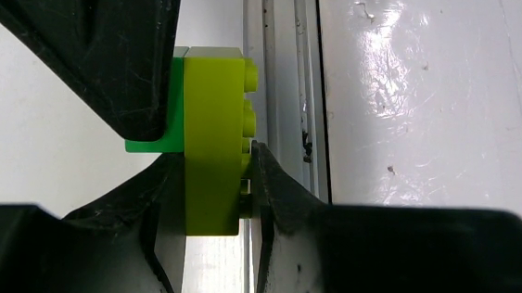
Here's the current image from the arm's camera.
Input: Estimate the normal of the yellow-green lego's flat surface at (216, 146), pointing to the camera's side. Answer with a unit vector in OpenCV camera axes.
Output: [0.12, 0.36, -0.92]
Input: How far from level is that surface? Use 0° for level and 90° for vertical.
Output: 29 deg
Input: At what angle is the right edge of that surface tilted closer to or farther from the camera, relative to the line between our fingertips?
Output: farther from the camera by 4 deg
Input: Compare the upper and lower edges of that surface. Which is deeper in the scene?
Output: the lower edge
